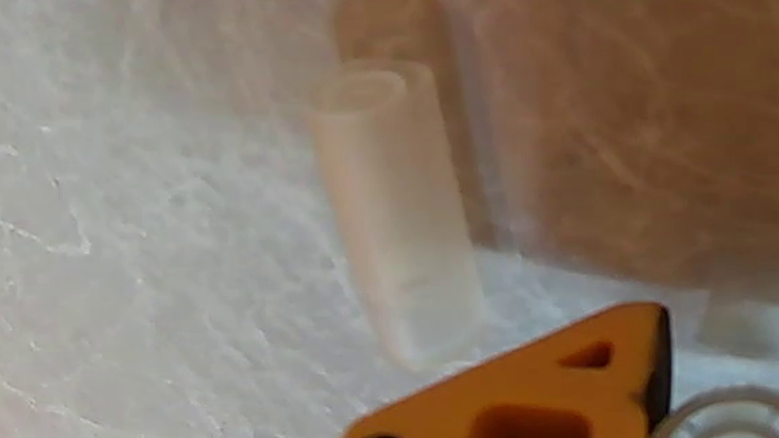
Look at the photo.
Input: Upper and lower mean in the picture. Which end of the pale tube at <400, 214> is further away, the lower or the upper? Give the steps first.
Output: Ends: upper <367, 59>; lower <441, 365>
Axis, lower to upper (right, down, forward): [-0.19, -0.88, -0.43]
Result: the lower end
